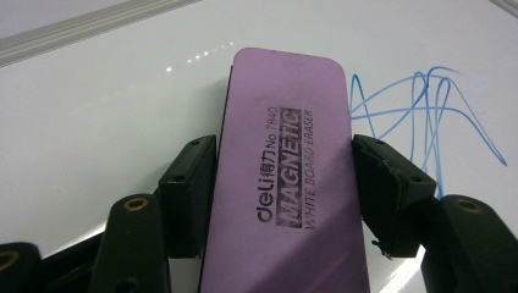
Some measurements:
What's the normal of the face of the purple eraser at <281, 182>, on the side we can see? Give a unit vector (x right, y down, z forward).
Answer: (0.09, -0.45, -0.89)
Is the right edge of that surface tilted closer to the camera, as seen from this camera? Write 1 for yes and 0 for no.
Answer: 0
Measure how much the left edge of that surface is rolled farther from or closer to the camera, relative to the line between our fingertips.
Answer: 5 degrees closer to the camera
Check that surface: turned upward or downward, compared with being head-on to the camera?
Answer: upward
